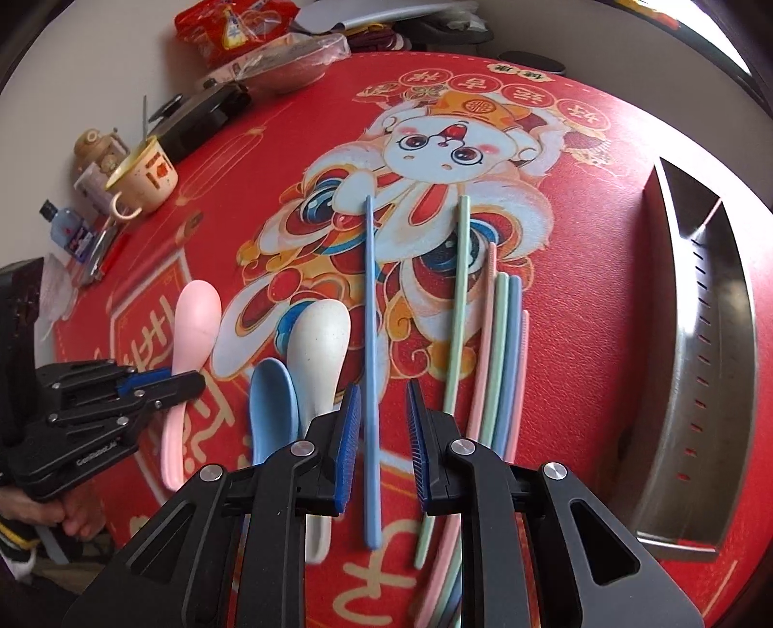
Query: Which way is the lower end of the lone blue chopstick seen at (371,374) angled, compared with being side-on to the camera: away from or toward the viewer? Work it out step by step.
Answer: Ends: lower (373,550); upper (370,195)
Axis, upper to lower (right, down, forward): x=0.03, y=0.89, z=-0.46
Result: Toward
